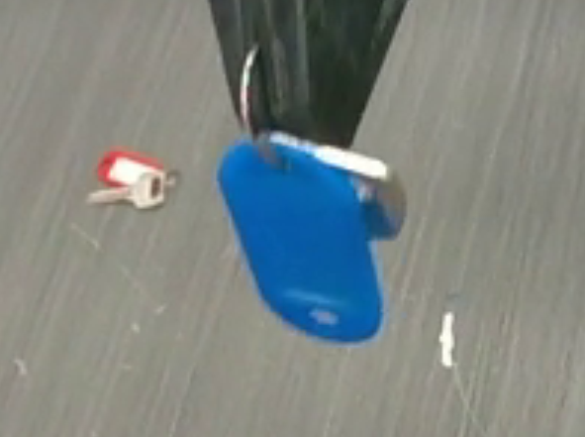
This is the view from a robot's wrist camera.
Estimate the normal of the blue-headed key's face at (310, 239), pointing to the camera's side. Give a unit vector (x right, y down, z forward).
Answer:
x=-0.28, y=0.60, z=-0.75
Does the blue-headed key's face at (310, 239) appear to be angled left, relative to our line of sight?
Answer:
yes
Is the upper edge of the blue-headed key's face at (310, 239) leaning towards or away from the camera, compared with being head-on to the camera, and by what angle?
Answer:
39 degrees towards the camera
